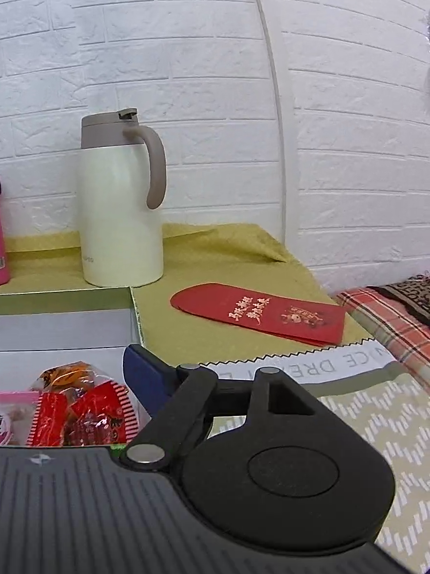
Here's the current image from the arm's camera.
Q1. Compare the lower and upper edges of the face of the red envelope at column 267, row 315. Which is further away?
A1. the upper edge

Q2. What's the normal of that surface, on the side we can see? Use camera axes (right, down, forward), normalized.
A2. [0.01, -0.92, -0.39]

